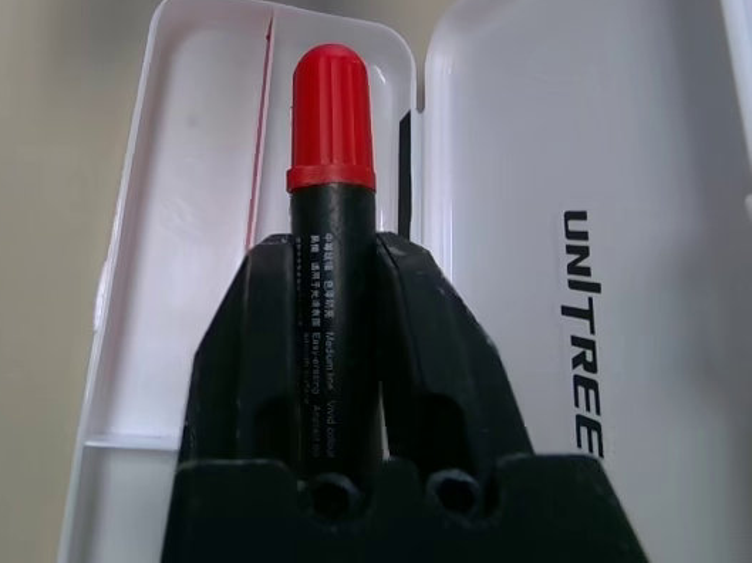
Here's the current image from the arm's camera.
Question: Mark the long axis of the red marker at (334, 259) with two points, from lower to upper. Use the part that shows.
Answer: (338, 485) and (330, 44)

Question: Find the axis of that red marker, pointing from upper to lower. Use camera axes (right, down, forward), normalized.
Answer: [0.03, 0.98, -0.18]

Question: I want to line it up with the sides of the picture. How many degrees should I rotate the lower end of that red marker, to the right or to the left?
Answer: Turn it 1° to the left.

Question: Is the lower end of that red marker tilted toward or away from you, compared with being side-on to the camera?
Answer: Toward me.

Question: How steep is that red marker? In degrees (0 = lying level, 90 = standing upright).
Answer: 0°.

